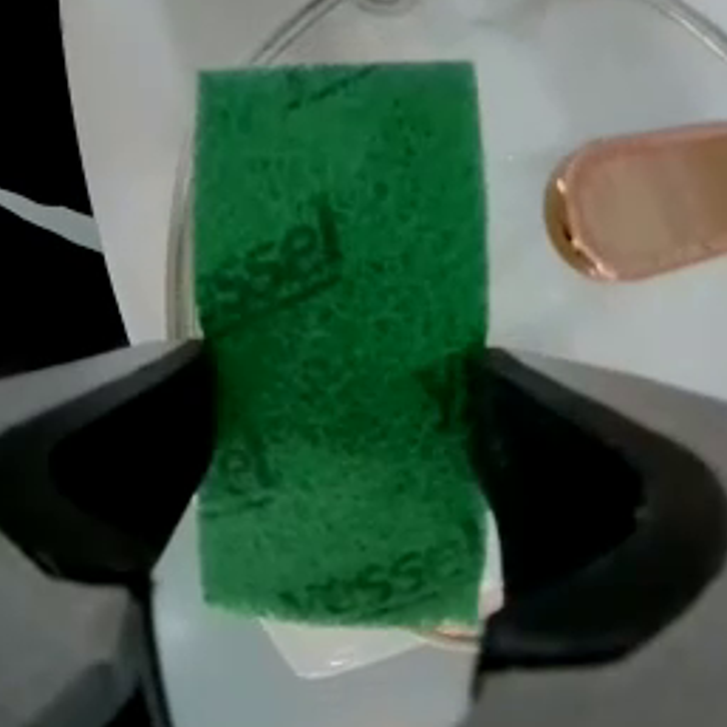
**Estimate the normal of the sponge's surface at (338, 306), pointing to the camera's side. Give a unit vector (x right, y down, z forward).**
(0.03, 0.34, -0.94)

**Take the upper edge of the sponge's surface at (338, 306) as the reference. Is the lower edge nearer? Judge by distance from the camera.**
no

